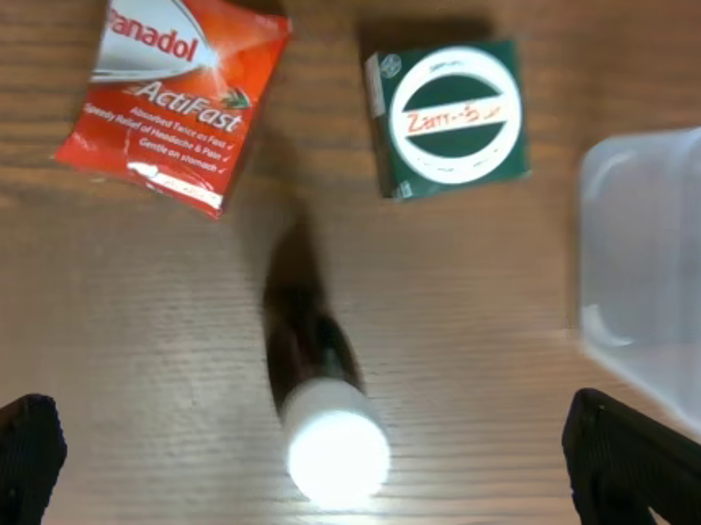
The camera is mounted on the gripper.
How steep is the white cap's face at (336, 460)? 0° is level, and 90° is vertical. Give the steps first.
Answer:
Normal (right, down, forward): [0.23, 0.18, -0.96]
Up: [0.19, 0.19, -0.96]
Result: 3 degrees
